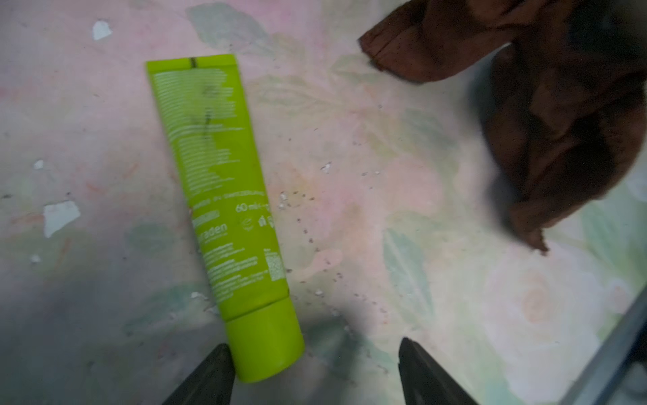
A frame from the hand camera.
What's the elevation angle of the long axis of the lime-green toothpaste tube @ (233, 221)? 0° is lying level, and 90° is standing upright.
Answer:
0 deg
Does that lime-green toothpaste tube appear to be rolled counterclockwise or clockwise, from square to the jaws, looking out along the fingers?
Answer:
CCW
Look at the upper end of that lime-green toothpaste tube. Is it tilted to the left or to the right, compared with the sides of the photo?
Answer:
Left
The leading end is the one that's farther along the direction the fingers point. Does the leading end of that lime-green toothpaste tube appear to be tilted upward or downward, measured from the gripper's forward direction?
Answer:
Up
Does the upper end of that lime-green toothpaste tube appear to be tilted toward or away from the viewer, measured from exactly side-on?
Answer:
Away
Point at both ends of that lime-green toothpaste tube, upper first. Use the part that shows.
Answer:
(187, 56) and (275, 374)
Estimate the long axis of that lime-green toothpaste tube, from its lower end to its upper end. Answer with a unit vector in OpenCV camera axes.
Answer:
(-0.33, -0.93, 0.15)
